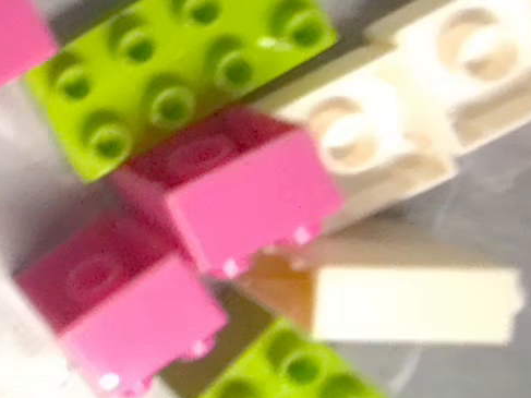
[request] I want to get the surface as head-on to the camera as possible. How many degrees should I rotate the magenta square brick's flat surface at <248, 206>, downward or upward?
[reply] turn it up by 17 deg
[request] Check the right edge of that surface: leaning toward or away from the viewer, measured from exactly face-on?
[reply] away
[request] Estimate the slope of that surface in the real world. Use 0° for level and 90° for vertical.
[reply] 1 deg
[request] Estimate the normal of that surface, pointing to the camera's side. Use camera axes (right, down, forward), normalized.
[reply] x=0.51, y=0.25, z=-0.83
